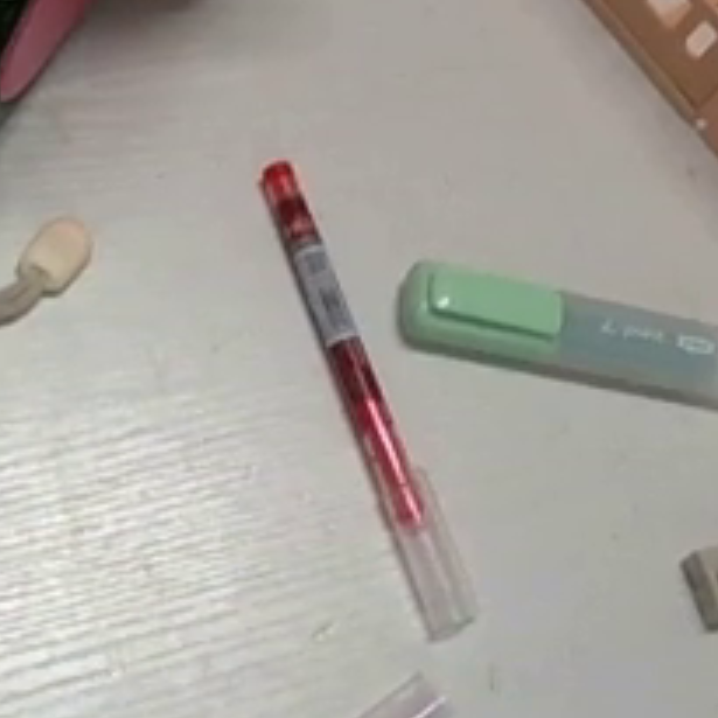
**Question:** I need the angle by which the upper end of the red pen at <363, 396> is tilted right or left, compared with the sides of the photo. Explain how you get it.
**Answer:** Ends: upper <271, 165>; lower <457, 631>
Result: 22 degrees left

